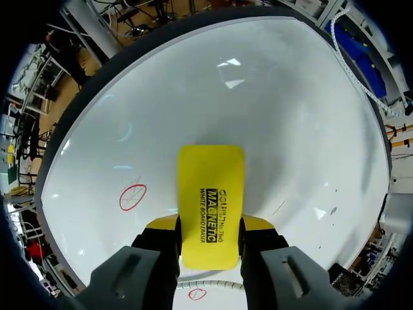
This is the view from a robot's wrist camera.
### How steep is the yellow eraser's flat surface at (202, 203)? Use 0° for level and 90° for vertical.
4 degrees

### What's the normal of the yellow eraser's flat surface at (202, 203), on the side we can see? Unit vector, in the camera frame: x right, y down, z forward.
x=0.00, y=-0.06, z=-1.00

